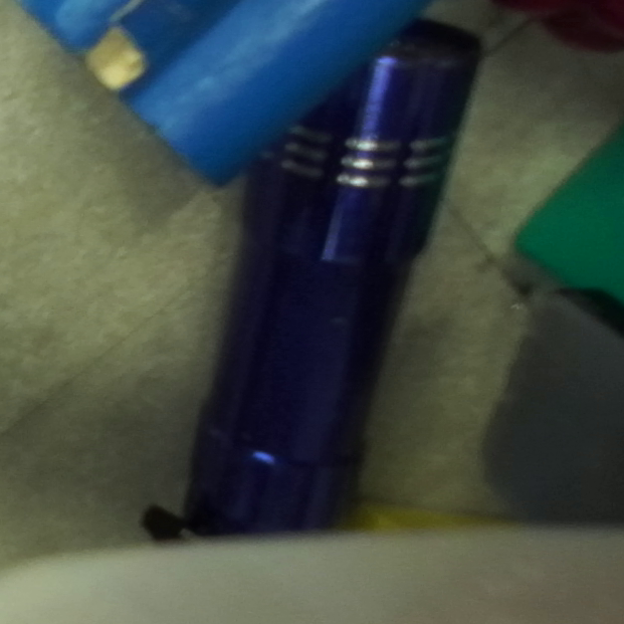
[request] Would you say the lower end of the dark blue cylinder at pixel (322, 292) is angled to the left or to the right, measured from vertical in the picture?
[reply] to the left
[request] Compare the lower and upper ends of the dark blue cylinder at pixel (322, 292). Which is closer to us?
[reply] the upper end
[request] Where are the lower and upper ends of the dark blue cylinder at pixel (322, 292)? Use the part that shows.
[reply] (238, 548) and (411, 18)
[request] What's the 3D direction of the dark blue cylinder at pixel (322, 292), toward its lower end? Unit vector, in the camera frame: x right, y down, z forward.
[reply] (-0.25, 0.85, 0.46)
